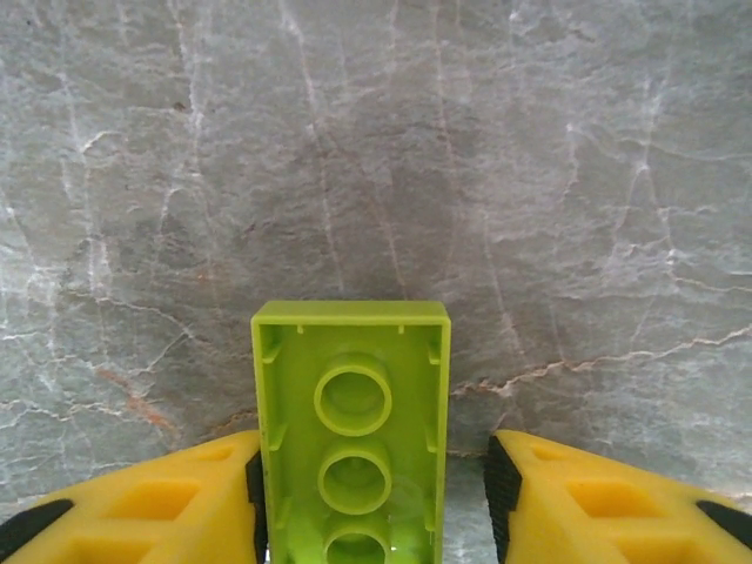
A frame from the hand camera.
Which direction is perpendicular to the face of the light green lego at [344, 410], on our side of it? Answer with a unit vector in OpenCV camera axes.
x=0.00, y=0.25, z=-0.97
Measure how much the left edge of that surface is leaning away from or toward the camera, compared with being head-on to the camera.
Away by 4°
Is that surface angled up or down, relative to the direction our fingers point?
Up
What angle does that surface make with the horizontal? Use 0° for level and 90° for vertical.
2°
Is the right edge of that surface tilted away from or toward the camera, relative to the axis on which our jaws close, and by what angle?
Away by 1°
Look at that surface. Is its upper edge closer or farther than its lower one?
Closer
